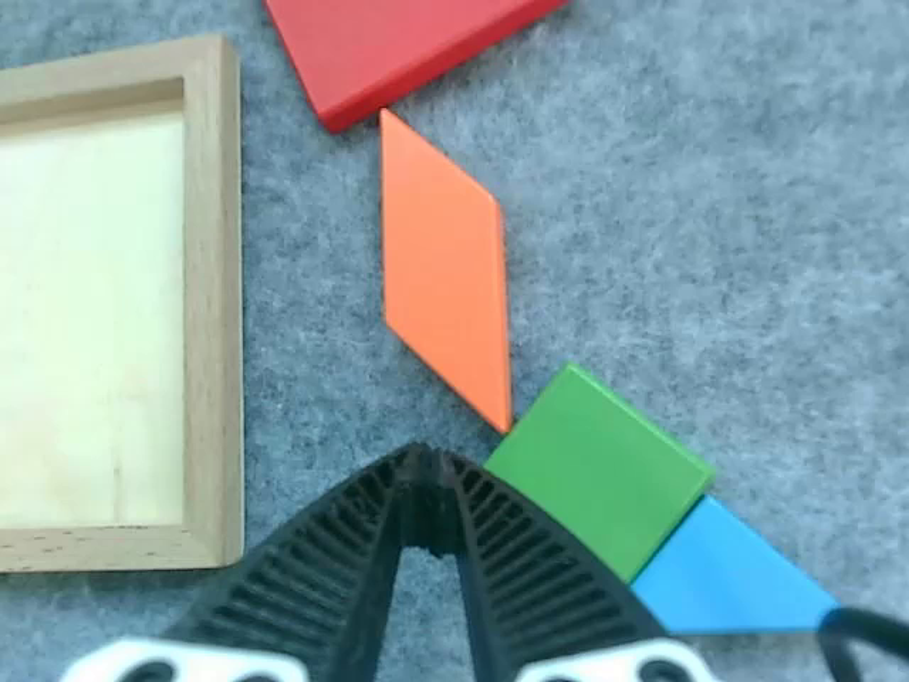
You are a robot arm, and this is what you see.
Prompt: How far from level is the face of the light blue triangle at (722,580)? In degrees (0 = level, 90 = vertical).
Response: 2°

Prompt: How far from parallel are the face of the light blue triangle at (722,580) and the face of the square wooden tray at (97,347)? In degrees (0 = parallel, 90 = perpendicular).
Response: 1°

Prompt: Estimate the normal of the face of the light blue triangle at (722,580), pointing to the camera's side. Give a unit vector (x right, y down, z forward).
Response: x=-0.16, y=-0.10, z=-0.98

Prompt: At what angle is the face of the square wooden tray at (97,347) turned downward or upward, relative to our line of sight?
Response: 7° upward

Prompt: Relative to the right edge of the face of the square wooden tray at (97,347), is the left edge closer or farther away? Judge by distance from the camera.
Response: Farther away

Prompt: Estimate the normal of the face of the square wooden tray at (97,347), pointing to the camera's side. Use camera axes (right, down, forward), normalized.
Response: x=-0.16, y=-0.11, z=-0.98

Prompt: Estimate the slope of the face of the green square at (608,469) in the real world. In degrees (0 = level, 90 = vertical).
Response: 4°

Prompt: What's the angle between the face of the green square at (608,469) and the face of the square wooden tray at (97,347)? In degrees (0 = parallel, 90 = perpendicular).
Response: 4°

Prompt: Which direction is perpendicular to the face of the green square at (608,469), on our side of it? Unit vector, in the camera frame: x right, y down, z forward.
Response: x=-0.23, y=-0.09, z=-0.97

